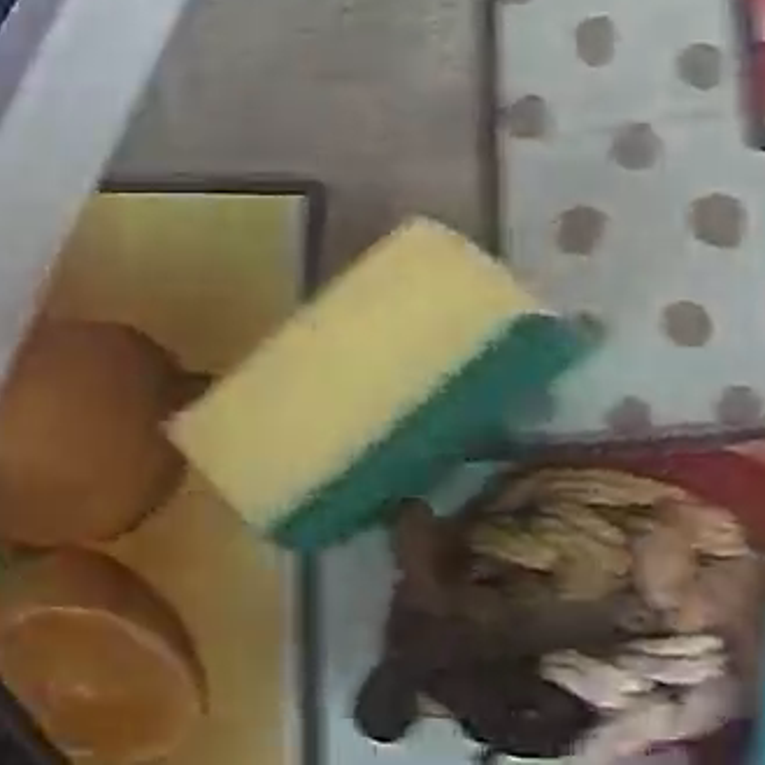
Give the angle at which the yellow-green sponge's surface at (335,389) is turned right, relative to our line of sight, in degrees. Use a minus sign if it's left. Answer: -22
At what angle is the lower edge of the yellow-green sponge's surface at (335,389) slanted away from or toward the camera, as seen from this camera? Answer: 4° toward
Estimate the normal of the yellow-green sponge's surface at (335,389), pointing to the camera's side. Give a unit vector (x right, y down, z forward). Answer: (-0.34, -0.06, -0.94)
